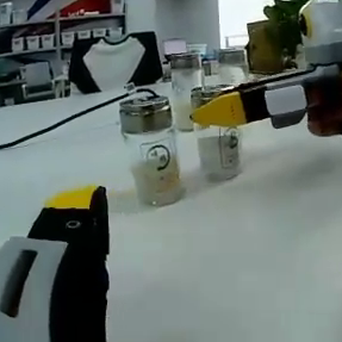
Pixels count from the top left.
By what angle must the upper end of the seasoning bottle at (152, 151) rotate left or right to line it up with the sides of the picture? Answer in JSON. {"turn": "right", "degrees": 10}
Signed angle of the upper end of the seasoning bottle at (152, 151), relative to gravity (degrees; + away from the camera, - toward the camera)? 3
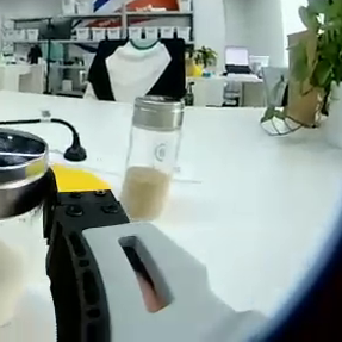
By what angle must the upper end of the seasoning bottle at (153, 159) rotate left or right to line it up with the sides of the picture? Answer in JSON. {"turn": "left", "degrees": 11}
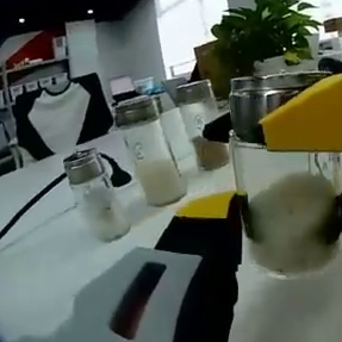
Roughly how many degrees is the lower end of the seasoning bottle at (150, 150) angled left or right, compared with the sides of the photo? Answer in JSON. {"direction": "right", "degrees": 22}
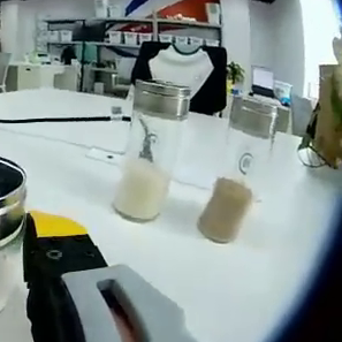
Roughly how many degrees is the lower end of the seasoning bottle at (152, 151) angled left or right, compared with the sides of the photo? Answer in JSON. {"direction": "left", "degrees": 11}
